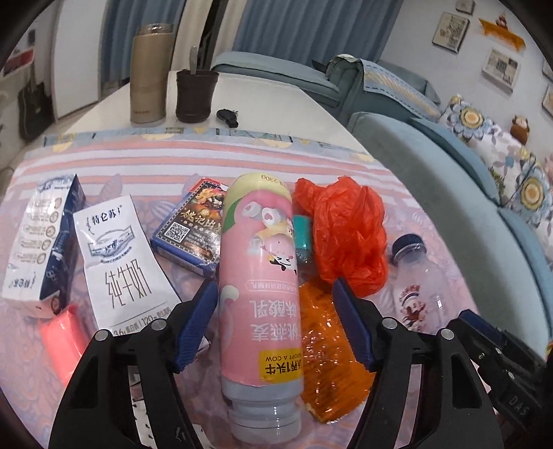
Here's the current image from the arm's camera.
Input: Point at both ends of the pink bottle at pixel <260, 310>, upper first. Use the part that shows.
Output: <257, 172> and <268, 444>
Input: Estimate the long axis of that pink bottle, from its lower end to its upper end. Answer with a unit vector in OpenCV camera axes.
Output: x=-0.05, y=-0.88, z=0.47
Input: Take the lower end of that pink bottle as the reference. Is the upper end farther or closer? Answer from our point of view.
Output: farther
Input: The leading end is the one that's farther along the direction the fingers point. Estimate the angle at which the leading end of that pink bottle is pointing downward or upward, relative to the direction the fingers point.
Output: up by 47 deg
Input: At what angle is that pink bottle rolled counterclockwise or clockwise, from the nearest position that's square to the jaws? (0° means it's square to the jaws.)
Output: CCW by 4 deg
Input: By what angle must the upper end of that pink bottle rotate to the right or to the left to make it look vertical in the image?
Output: turn it right by 2 deg
